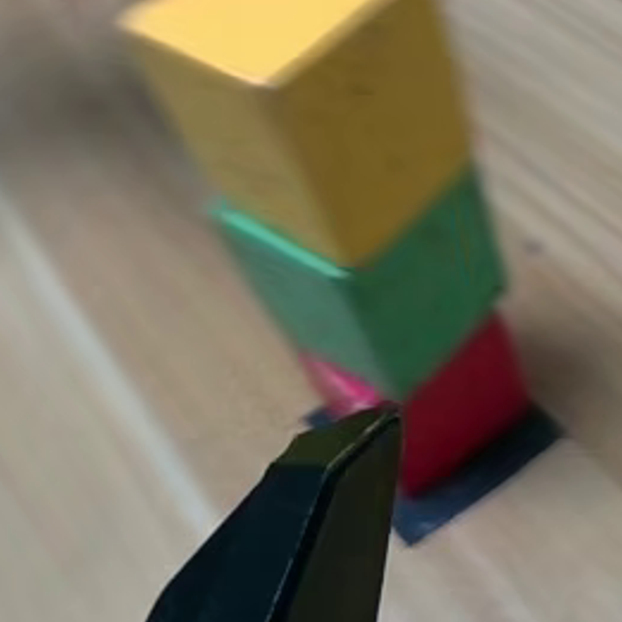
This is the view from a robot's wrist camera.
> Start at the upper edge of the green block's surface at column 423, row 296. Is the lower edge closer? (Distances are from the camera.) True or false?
False.
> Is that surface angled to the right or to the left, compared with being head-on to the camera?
To the right.
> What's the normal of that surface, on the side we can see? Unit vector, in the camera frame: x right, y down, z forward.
(0.57, 0.42, -0.70)
